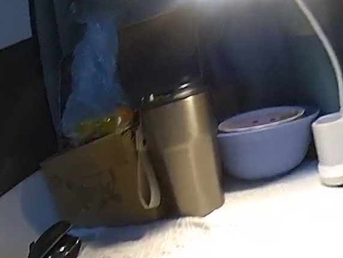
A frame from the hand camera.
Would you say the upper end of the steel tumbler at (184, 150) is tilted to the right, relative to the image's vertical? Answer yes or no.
No.

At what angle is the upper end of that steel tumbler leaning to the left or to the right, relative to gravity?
Right by 2°.

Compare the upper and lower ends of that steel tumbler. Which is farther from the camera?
Lower.

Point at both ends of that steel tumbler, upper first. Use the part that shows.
(169, 84) and (202, 216)

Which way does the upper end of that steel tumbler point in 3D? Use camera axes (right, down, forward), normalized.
(-0.28, -0.94, -0.19)

